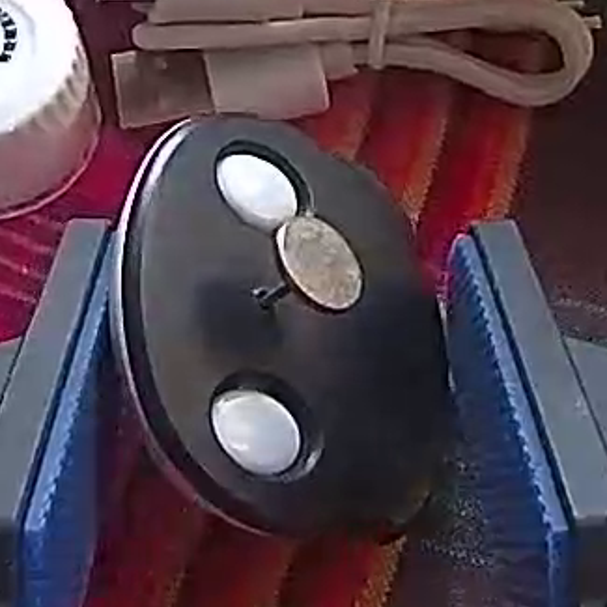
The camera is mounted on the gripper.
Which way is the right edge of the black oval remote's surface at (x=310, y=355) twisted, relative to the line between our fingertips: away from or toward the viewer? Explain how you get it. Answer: Normal (right, down, forward): (0.47, -0.33, -0.82)
Line between the fingertips: (1.00, 0.00, 0.02)
Result: Away from the viewer.
